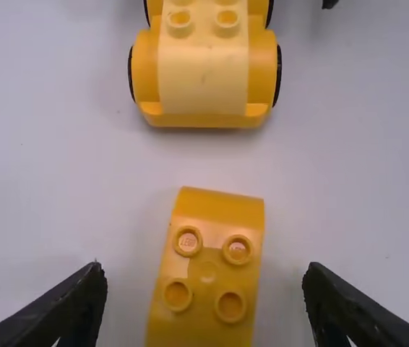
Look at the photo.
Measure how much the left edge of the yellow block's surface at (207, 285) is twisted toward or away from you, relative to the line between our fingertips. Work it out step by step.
Normal (right, down, forward): (-0.03, -0.28, -0.96)
Line between the fingertips: (1.00, -0.01, 0.01)
Result: 2° away from me.
